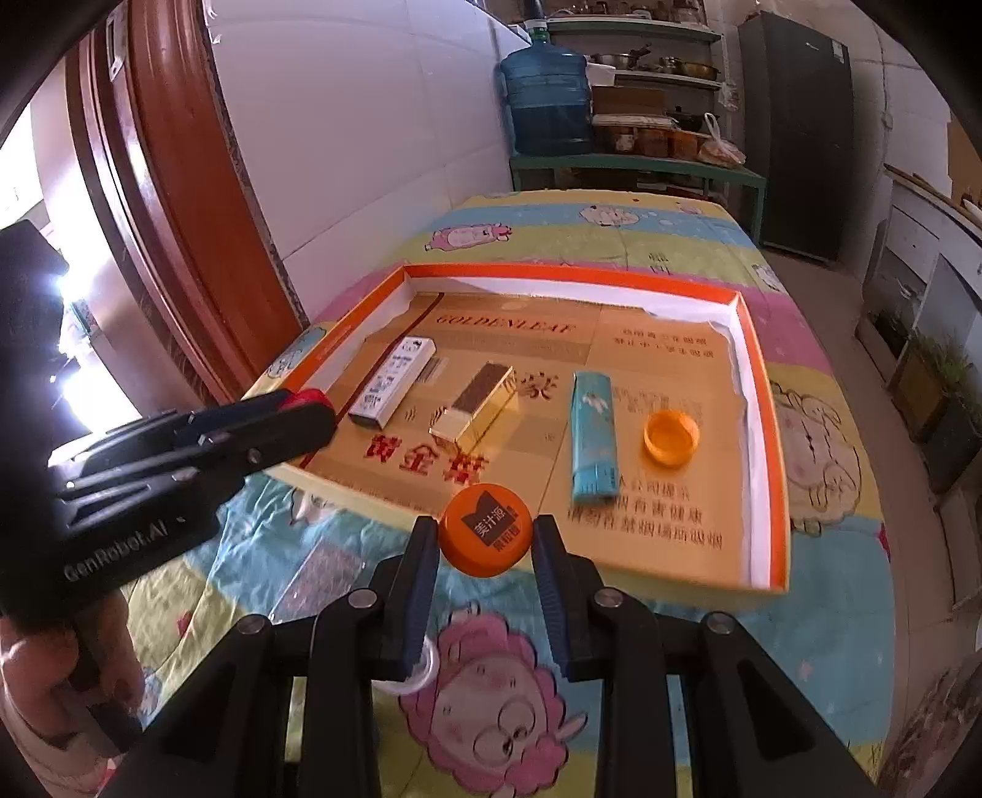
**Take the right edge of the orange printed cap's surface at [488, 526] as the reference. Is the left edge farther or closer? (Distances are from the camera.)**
Closer.

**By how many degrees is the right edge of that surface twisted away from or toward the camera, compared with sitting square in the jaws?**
9° away from the camera.

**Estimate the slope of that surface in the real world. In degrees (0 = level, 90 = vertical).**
19°.

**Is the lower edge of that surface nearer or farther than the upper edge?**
Nearer.

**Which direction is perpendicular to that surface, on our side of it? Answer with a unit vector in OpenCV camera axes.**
(0.17, -0.64, -0.75)

